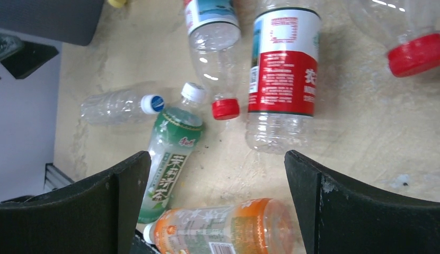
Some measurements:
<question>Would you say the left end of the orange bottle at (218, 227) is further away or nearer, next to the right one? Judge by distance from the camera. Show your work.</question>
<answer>Ends: left (143, 232); right (291, 222)
Axis, right to left (right, down, forward): [-0.77, 0.30, 0.57]
Result: further away</answer>
